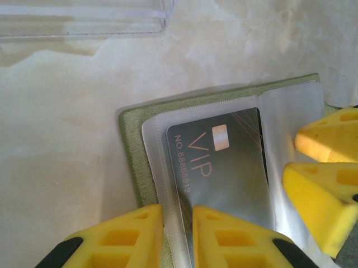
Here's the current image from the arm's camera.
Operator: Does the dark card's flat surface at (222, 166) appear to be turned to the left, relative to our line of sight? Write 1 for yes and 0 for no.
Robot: 0
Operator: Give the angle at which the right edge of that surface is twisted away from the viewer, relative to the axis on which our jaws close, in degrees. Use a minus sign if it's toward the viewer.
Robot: 29
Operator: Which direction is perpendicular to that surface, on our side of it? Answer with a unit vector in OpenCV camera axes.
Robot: (0.50, 0.00, -0.87)
